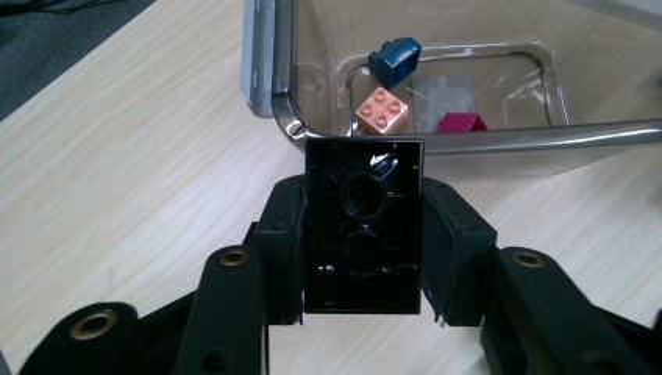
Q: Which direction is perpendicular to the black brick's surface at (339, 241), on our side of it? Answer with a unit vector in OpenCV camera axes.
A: (-0.02, -0.02, -1.00)
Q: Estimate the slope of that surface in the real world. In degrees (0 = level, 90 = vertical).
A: 14°.
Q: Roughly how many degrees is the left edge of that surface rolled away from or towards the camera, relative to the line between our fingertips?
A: 1° away.
